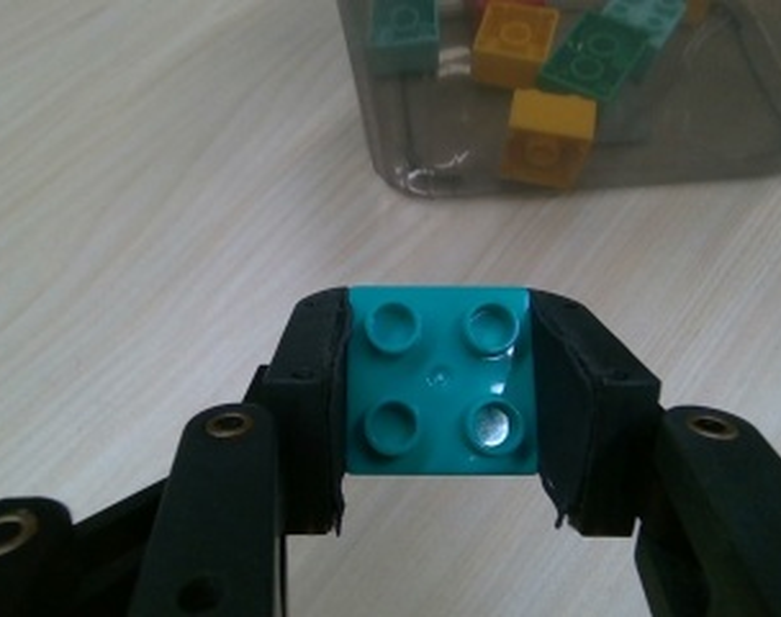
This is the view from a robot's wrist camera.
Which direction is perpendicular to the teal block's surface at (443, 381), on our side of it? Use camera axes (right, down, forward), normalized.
[0.02, -0.20, -0.98]

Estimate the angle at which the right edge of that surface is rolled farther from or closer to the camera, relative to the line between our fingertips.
1 degree farther

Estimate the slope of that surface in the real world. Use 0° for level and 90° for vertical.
15 degrees

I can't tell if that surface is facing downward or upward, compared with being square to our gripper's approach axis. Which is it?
up

